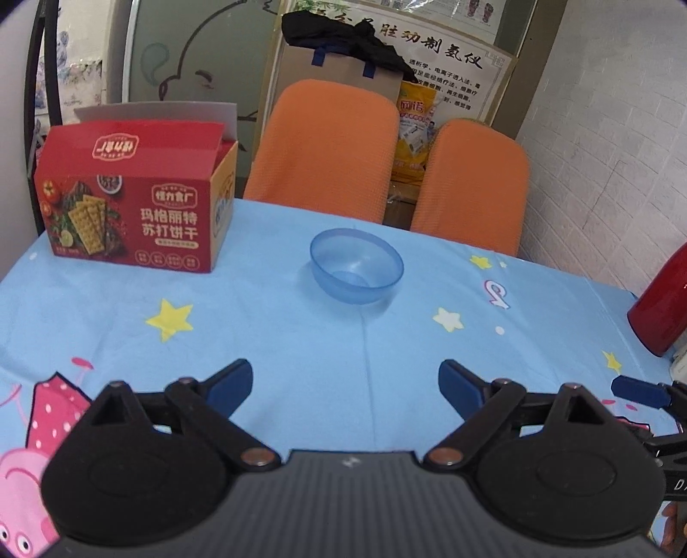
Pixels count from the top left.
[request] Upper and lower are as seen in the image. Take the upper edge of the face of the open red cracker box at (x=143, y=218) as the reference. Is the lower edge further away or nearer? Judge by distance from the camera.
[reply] Further away
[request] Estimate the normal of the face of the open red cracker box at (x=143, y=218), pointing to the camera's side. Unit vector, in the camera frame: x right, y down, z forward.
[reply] [0.09, 0.65, -0.76]
